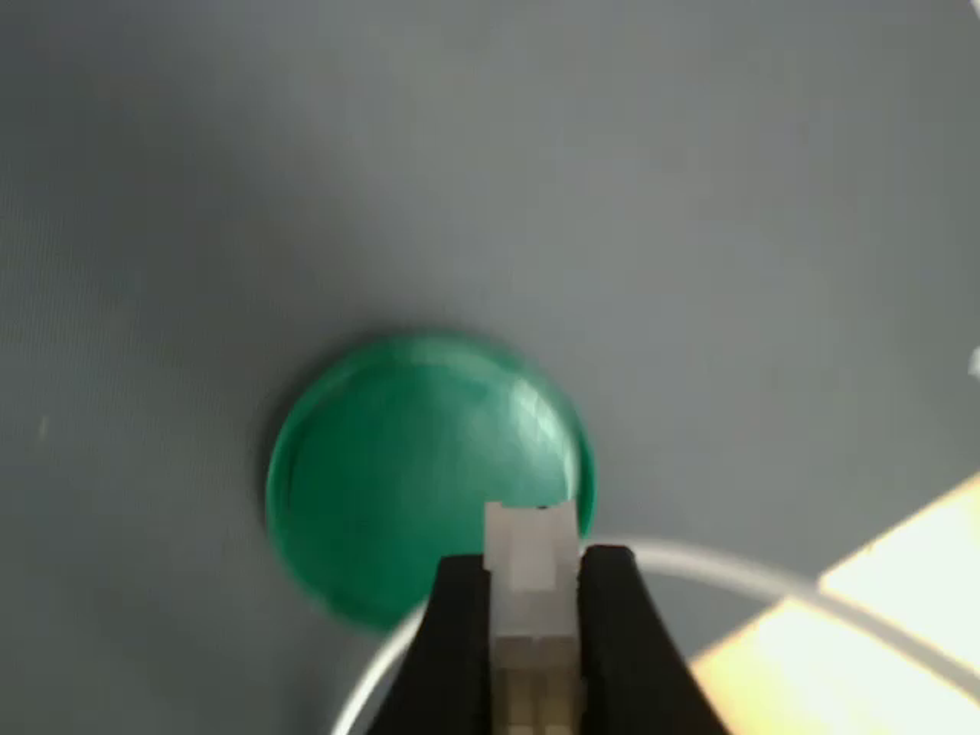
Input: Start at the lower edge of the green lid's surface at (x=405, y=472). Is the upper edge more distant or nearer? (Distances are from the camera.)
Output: Nearer.
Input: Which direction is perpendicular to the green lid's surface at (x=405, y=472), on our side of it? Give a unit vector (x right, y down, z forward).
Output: (0.07, 0.25, -0.97)
